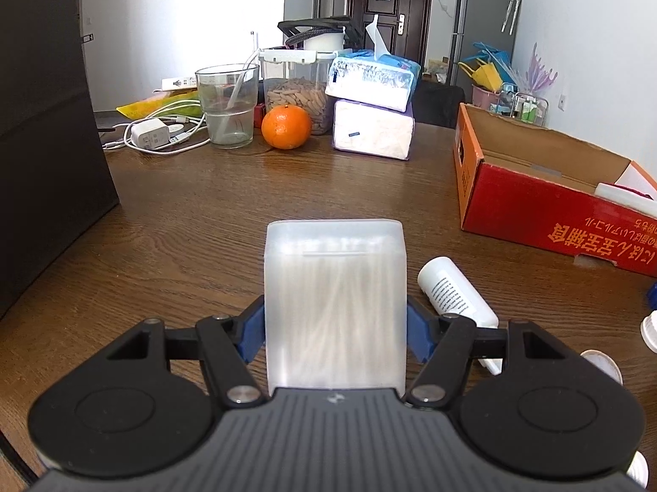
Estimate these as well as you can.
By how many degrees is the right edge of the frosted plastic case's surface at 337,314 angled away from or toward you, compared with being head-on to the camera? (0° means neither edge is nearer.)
Away by 3°.
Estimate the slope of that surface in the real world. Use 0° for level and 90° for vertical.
40°.
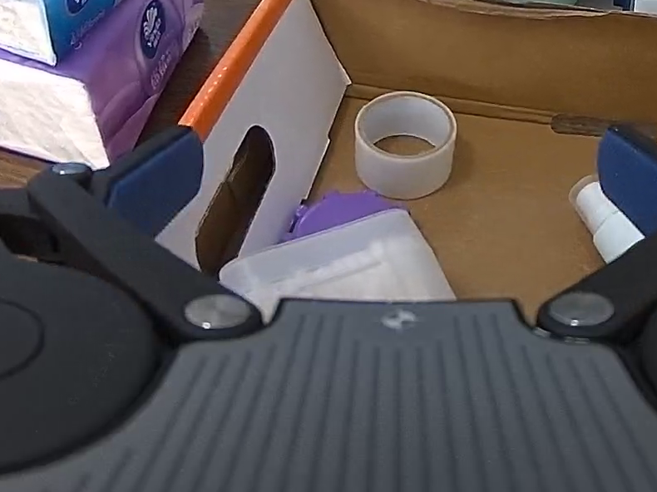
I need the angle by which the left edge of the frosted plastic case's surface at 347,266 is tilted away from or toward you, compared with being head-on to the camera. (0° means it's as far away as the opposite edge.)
Toward by 3°.
